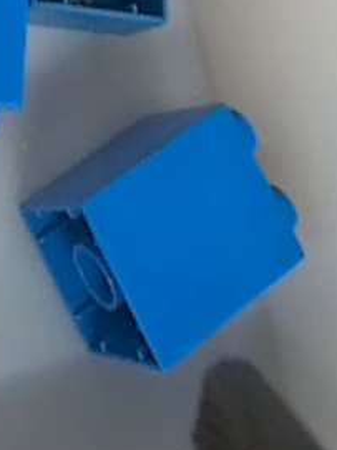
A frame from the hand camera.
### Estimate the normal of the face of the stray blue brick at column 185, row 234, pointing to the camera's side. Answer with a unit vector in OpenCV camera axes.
[0.49, -0.01, -0.87]

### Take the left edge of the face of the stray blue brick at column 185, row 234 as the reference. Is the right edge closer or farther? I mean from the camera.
Farther

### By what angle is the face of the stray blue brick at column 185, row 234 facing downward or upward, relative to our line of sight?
0°

